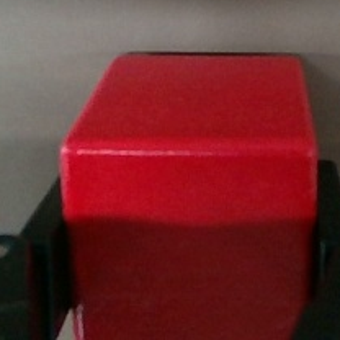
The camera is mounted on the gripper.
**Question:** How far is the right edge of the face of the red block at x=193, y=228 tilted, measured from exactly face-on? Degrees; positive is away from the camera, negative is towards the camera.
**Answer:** -5

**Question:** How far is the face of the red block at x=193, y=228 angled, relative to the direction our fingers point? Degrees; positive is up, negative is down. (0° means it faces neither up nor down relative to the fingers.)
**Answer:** -4

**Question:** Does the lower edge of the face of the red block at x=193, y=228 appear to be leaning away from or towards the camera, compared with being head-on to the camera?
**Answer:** away

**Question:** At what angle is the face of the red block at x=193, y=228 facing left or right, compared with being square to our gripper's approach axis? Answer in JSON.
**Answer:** {"direction": "none", "degrees": 0}

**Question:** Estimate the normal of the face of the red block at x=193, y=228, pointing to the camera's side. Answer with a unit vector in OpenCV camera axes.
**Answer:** [-0.11, 0.47, -0.87]

